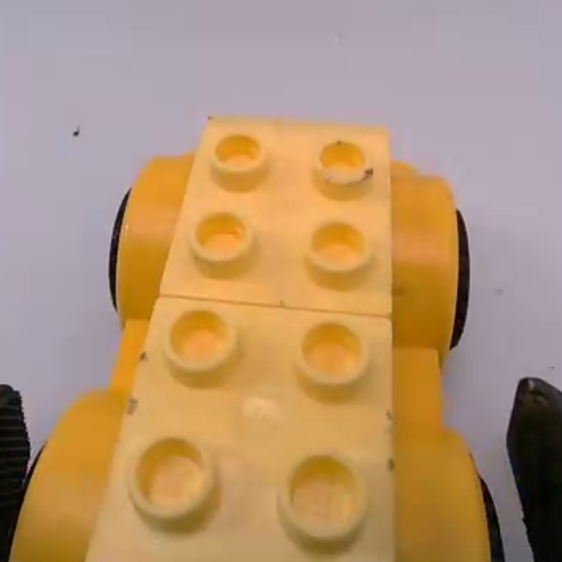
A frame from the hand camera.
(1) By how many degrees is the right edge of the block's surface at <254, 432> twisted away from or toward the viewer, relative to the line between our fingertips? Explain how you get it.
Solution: Normal (right, down, forward): (-0.06, -0.60, -0.80)
Line between the fingertips: (1.00, -0.01, 0.02)
Result: 4 deg toward the viewer
